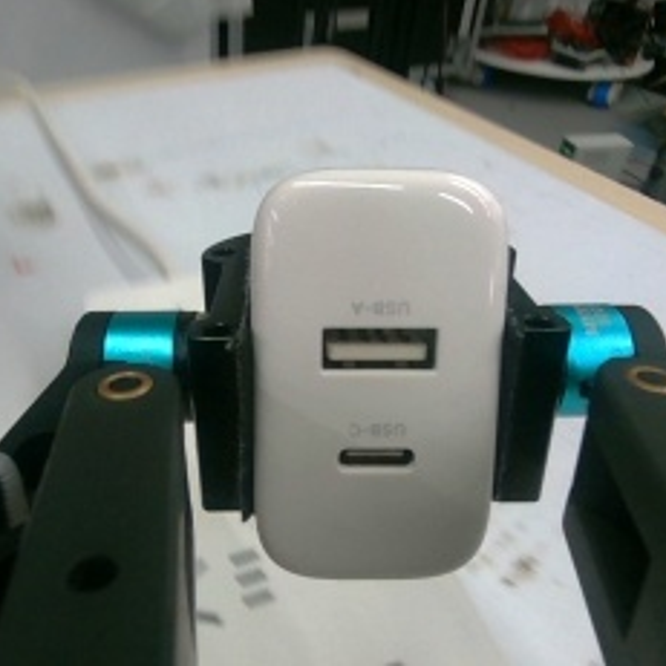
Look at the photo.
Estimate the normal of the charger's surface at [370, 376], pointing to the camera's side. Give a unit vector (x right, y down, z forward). x=0.02, y=0.15, z=-0.99
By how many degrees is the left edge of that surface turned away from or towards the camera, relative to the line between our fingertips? away by 2 deg
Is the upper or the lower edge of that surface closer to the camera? upper
